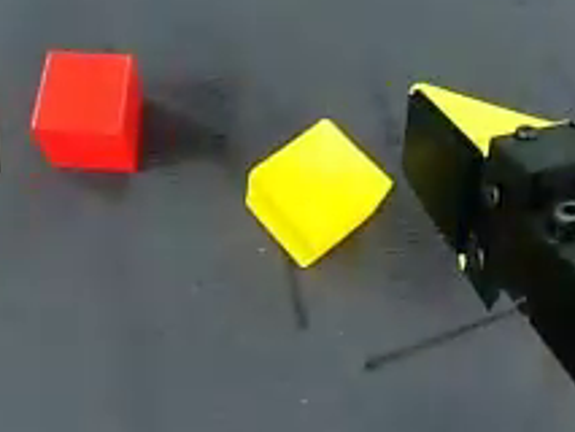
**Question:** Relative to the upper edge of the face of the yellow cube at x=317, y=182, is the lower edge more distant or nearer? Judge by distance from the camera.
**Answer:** nearer

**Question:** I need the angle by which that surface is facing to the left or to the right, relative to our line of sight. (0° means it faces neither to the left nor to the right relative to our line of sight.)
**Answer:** 8 deg to the right

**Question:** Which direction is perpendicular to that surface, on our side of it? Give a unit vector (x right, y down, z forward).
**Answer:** (0.09, -0.30, -0.95)

